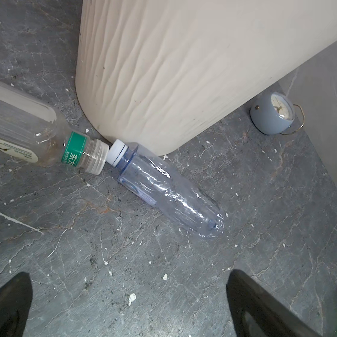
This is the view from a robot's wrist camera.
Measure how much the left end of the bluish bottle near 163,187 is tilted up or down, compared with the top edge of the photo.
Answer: Up by 38 degrees
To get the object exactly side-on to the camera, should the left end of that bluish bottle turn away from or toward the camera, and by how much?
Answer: Turn it away from the camera by 16 degrees
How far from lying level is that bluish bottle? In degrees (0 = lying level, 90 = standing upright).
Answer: 2 degrees
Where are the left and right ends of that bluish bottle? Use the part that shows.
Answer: 111,146 and 221,233
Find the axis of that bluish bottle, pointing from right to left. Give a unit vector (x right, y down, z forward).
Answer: (-0.78, -0.59, -0.21)
